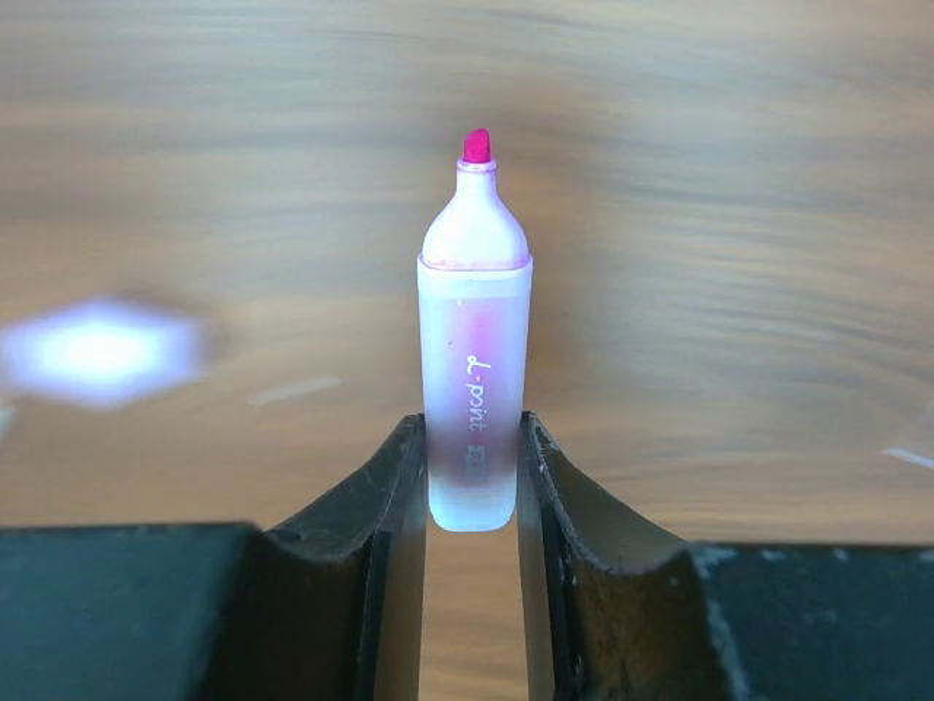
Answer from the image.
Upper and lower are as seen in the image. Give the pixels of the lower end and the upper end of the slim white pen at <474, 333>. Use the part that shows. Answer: <469, 531> and <479, 130>
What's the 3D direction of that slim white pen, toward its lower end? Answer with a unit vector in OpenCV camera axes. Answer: (-0.02, 0.87, 0.49)
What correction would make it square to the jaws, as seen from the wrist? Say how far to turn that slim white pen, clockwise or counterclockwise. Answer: Turn it 2 deg CCW.
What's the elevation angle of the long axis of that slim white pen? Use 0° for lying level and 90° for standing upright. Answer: 7 deg.
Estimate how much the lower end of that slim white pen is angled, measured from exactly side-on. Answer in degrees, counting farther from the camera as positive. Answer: 31
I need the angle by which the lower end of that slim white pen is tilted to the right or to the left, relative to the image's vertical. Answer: 1 deg left.
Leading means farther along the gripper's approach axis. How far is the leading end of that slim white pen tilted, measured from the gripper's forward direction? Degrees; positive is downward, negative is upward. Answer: -70
